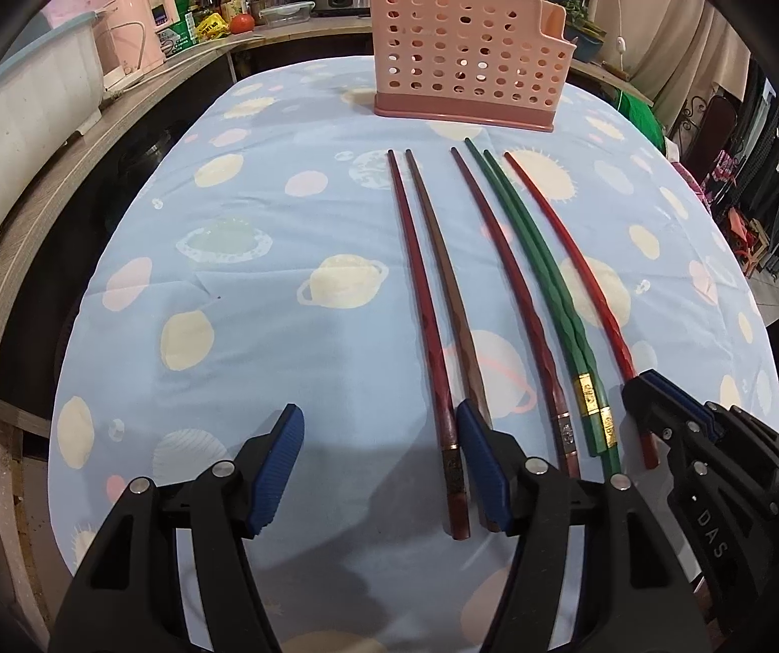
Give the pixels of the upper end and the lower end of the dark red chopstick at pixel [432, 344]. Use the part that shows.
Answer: [389, 150] and [460, 539]
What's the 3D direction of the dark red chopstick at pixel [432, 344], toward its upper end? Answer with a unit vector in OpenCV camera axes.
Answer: [-0.11, -0.89, 0.44]
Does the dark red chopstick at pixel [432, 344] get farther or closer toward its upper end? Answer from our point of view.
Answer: farther
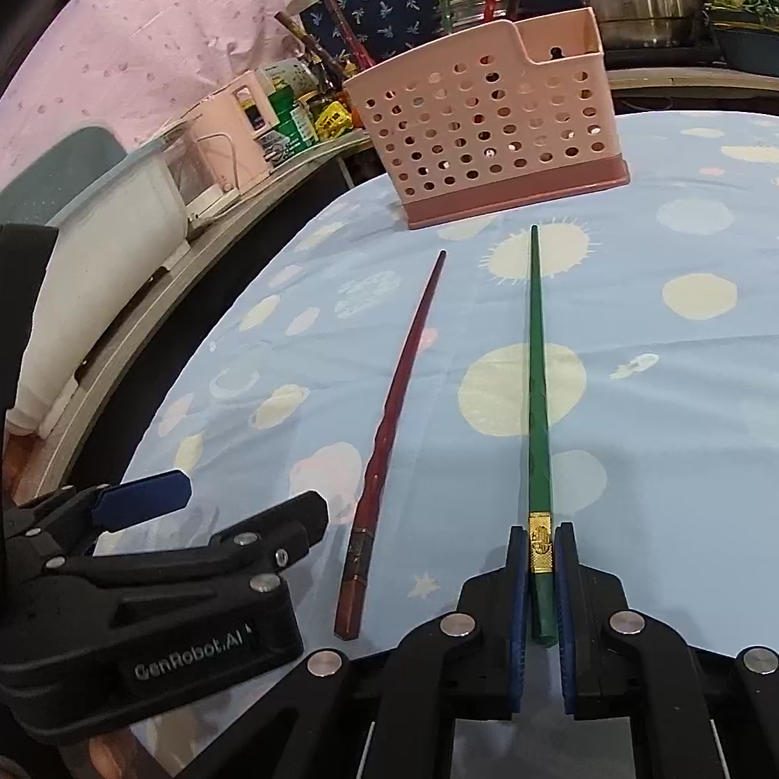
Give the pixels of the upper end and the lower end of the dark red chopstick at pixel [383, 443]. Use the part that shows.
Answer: [444, 251] and [345, 640]
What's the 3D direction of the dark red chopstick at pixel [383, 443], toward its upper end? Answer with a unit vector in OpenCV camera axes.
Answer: [0.22, -0.72, 0.66]
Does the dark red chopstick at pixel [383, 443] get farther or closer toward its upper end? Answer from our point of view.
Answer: farther
